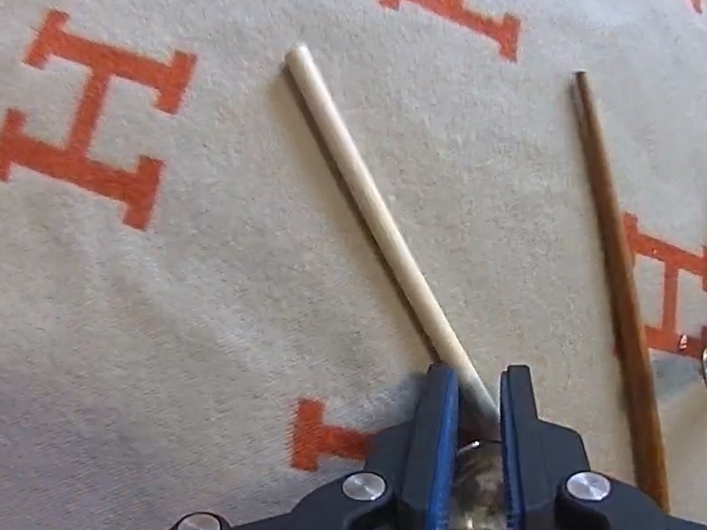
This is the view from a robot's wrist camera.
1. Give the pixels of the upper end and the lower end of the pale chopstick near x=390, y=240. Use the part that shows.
x=292, y=47 and x=496, y=428
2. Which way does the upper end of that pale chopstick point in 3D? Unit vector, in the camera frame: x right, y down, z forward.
x=-0.48, y=-0.88, z=0.01
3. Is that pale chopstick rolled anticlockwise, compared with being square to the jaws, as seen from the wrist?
yes
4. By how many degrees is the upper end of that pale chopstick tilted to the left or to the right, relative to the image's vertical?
28° to the left
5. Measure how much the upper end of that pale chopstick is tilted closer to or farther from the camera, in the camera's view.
2° farther from the camera
